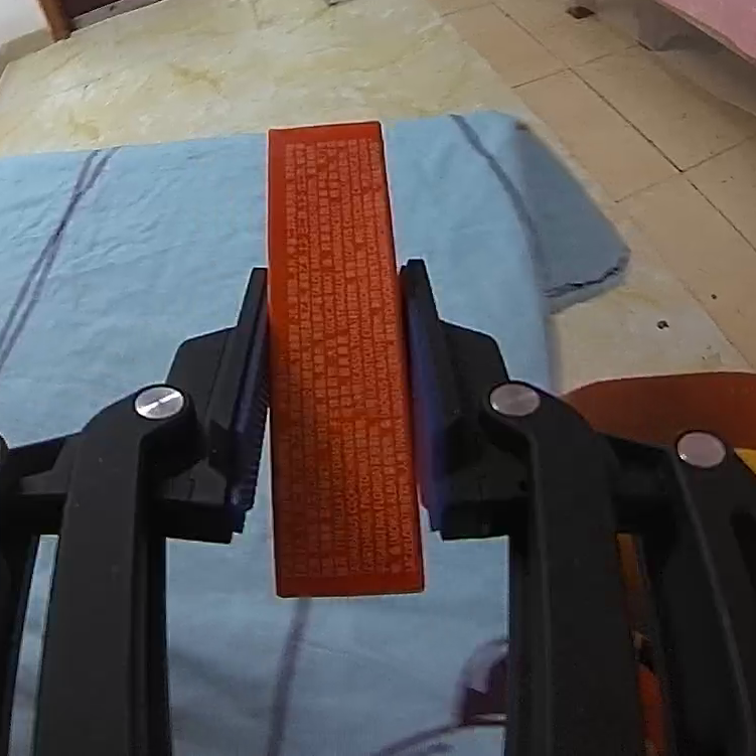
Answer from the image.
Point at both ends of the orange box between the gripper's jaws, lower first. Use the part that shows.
<353, 597> and <317, 124>
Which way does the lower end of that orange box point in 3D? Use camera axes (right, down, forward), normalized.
(0.10, 0.97, -0.23)
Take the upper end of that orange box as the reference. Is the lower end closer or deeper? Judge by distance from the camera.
Closer
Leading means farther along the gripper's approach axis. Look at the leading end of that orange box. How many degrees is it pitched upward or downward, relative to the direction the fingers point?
Upward by 39°
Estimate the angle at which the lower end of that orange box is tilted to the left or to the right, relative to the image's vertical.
To the right by 4°
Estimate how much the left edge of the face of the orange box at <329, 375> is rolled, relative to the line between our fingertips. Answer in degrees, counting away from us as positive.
7
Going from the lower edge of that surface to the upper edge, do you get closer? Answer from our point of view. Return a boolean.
False
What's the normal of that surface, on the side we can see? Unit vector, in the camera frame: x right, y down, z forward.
(-0.05, -0.22, -0.97)
